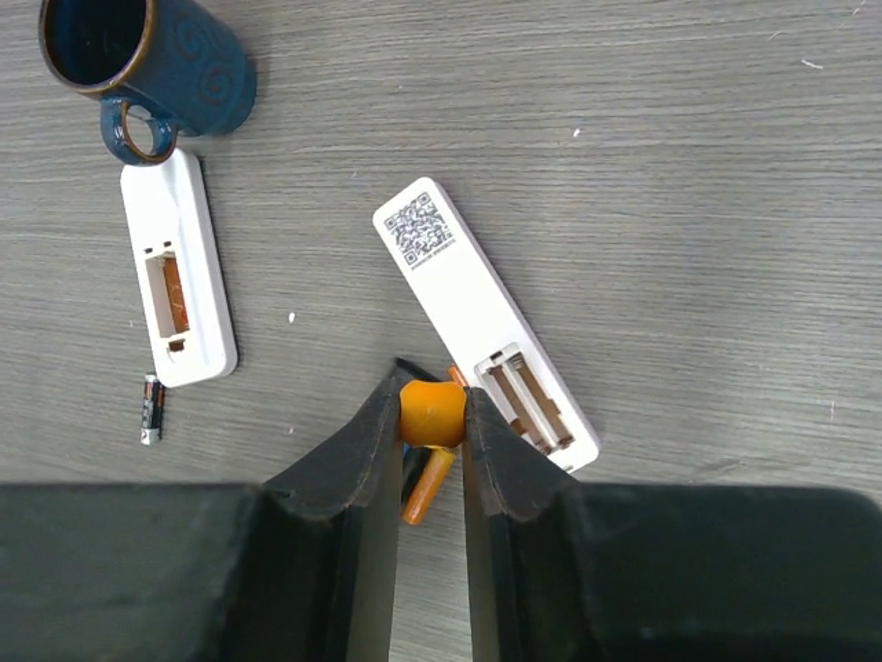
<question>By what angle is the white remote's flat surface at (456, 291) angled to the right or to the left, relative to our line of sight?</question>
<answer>15 degrees left</answer>
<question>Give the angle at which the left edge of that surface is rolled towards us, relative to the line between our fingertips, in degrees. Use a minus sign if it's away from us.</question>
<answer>-17</answer>
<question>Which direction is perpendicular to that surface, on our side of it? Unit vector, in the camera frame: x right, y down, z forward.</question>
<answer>[-0.29, 0.03, -0.96]</answer>
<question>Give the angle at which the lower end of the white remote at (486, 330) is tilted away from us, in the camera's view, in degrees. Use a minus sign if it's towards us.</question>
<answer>-3</answer>
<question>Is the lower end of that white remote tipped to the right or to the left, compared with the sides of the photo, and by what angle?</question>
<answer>34 degrees right</answer>
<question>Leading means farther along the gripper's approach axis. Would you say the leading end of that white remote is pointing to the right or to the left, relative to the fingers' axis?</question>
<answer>Left</answer>
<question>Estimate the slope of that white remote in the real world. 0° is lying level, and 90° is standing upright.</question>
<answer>3 degrees</answer>
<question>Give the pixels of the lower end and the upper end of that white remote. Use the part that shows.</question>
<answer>(580, 469) and (394, 195)</answer>
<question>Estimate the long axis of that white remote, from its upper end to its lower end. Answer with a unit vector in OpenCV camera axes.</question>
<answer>[0.55, 0.83, -0.09]</answer>
